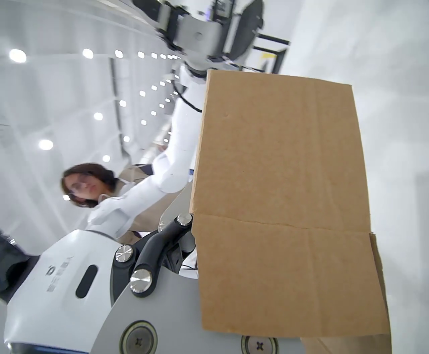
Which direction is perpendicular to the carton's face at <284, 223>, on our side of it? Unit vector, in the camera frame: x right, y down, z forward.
x=-0.01, y=-0.32, z=-0.95
